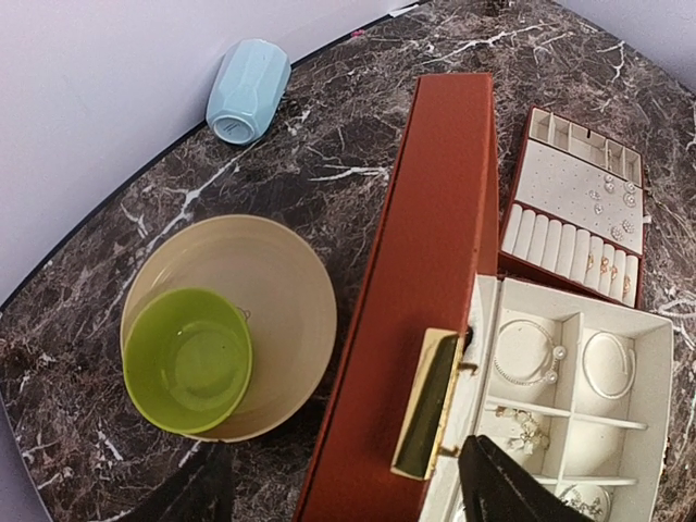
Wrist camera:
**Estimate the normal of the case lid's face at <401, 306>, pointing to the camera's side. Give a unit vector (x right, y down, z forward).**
(-0.29, -0.45, -0.84)

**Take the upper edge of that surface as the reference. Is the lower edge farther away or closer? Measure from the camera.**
closer

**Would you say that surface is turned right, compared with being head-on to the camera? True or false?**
false

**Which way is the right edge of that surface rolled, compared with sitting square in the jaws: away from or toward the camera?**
toward

